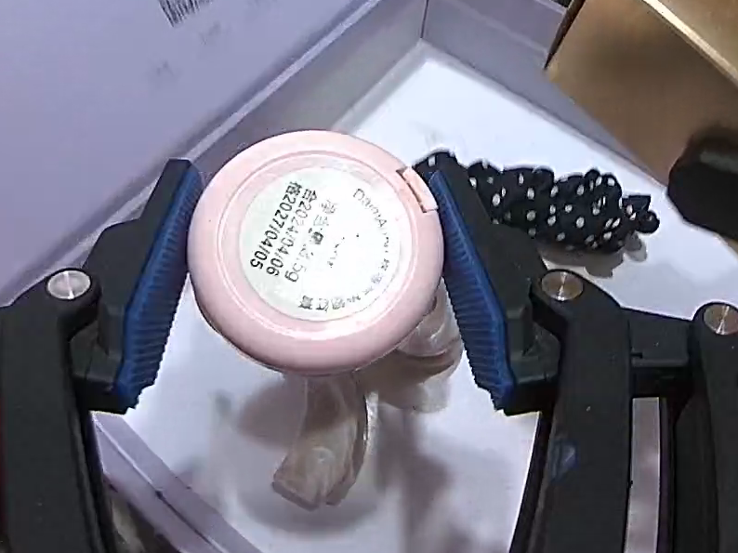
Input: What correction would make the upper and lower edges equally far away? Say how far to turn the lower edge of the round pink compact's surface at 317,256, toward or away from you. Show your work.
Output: Normal (right, down, forward): (0.10, -0.21, -0.97)
Result: turn it away from me by 14°
